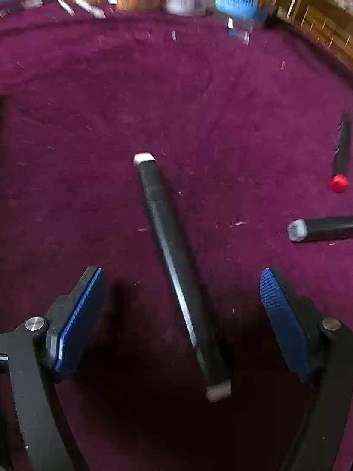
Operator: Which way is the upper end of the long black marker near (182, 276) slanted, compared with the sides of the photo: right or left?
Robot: left
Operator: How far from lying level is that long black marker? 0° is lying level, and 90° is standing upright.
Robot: 2°
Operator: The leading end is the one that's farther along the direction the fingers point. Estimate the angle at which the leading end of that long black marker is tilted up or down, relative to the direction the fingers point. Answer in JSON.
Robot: {"direction": "up", "degrees": 47}
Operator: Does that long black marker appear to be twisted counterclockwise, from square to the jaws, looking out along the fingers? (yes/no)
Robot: yes
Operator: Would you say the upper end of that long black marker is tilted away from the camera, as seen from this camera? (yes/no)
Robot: yes
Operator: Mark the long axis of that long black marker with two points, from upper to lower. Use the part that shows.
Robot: (143, 152) and (225, 398)
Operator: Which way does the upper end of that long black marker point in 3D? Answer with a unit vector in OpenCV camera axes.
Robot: [-0.30, -0.89, 0.34]
